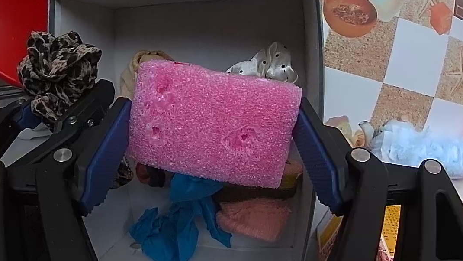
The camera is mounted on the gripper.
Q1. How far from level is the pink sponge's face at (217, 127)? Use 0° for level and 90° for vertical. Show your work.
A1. Normal (right, down, forward): (0.02, 0.29, -0.96)
Up: (-0.21, 0.33, -0.92)
Result: 13 deg

